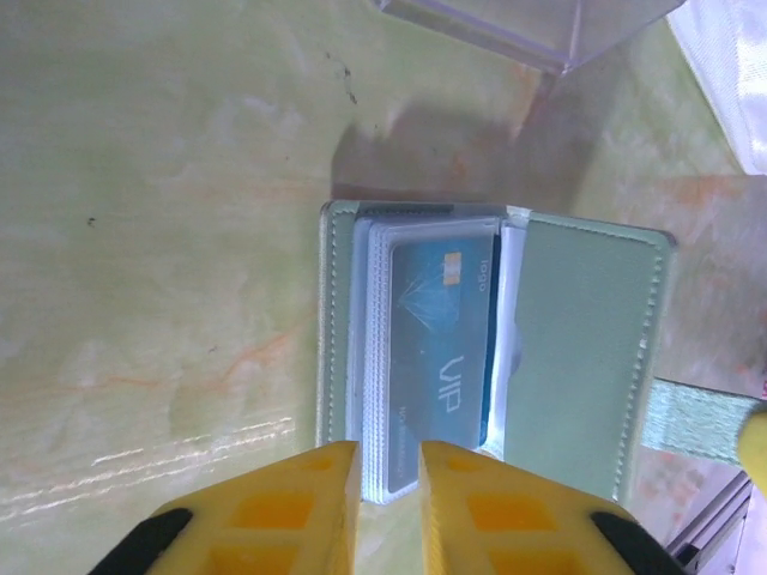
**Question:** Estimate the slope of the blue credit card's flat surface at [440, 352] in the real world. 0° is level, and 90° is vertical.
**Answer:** 1°

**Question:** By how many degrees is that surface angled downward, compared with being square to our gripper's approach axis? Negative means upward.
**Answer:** -17

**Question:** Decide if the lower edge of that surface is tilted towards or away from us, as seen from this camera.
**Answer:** Away

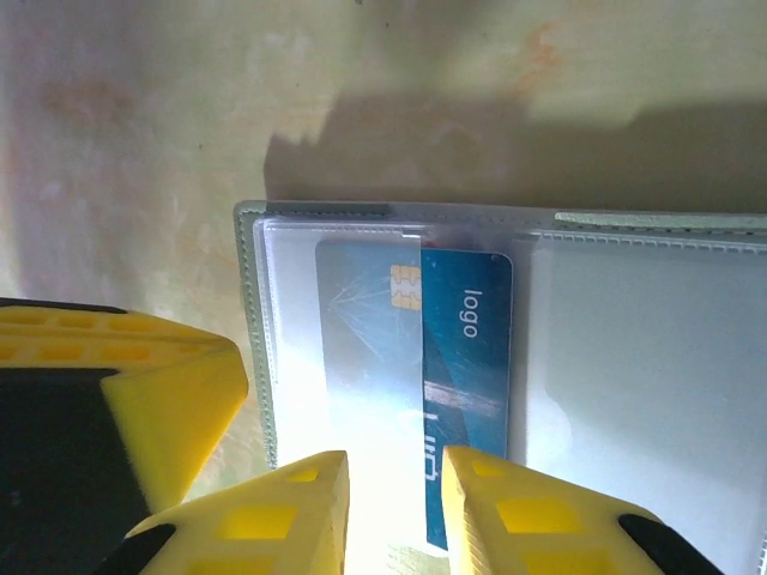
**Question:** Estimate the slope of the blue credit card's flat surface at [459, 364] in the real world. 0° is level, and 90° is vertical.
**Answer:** 4°

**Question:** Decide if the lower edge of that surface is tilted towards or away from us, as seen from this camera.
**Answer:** Away

